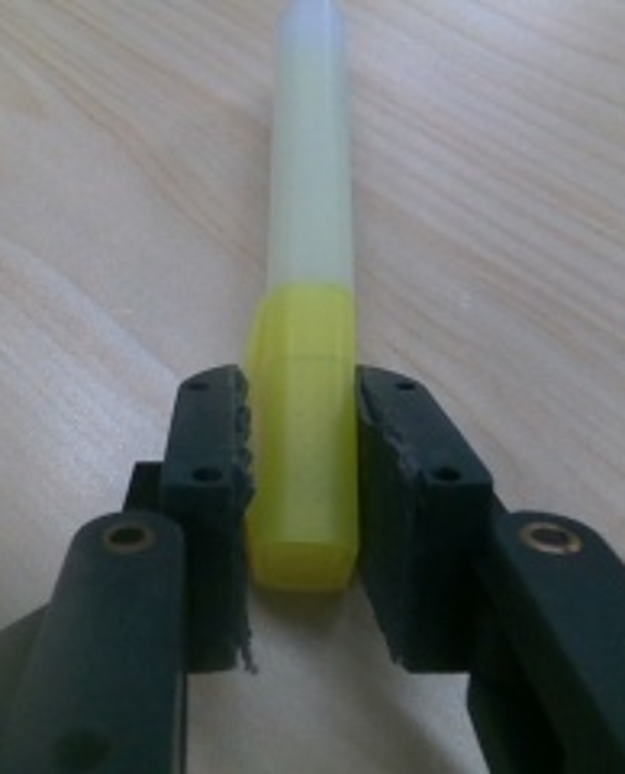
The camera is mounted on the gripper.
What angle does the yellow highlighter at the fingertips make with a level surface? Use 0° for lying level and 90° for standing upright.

4 degrees

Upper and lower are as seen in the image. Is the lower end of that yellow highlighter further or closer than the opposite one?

closer

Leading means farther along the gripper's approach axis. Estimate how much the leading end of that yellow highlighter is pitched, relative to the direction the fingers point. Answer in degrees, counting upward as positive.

44

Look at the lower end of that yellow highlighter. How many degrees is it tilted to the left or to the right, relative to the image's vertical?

left by 2 degrees

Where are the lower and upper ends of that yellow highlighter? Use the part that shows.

x=299, y=589 and x=315, y=0

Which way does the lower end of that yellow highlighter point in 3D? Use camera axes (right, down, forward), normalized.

[-0.02, 0.88, -0.47]

